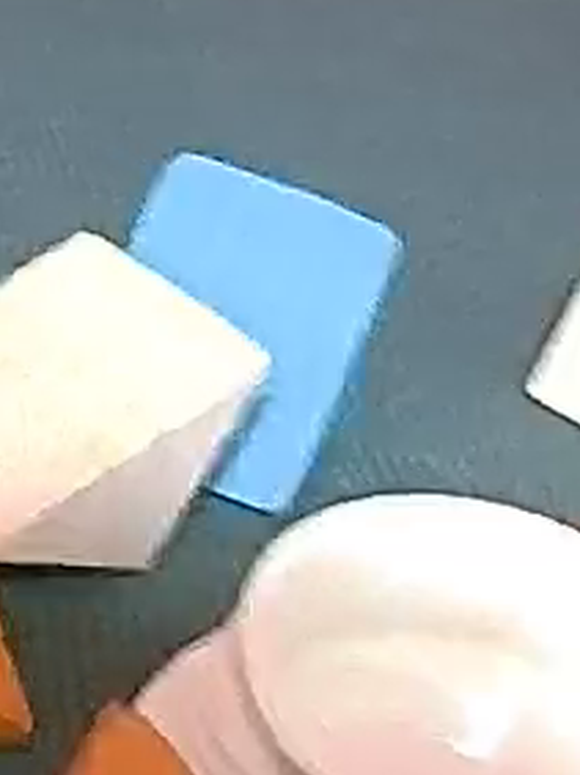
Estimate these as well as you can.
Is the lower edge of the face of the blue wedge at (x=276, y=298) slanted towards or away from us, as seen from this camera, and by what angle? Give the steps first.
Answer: Normal (right, down, forward): (-0.10, -0.26, -0.96)
Result: Towards by 18°.
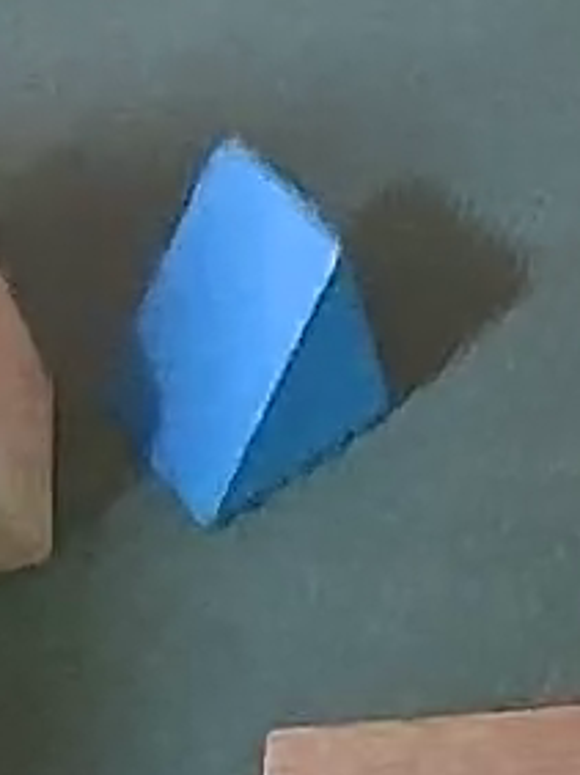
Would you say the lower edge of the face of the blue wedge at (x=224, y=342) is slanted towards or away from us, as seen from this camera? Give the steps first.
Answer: Normal (right, down, forward): (-0.76, -0.11, -0.64)
Result: Towards.
